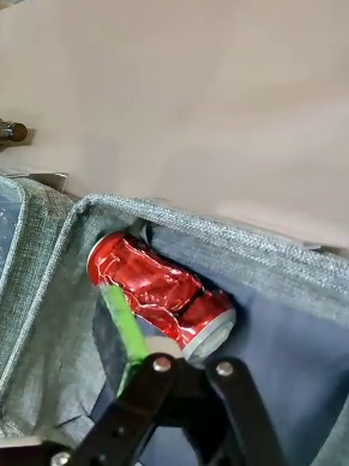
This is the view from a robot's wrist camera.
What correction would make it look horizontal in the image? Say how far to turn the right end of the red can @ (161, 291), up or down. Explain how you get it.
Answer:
Ends: right (224, 340); left (97, 241)
Result: turn it 38 degrees up
